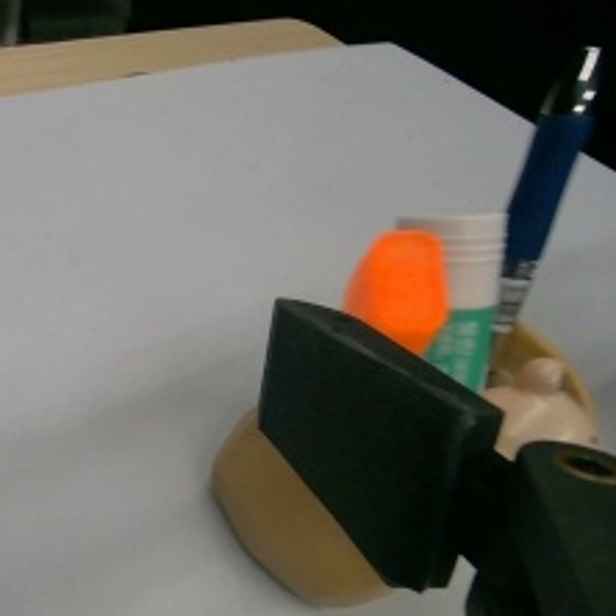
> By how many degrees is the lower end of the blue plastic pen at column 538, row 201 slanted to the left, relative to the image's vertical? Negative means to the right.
17
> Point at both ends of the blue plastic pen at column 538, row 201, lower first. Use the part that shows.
column 498, row 334 and column 588, row 48
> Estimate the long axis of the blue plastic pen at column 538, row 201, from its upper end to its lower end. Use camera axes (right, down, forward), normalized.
x=-0.15, y=0.95, z=0.26
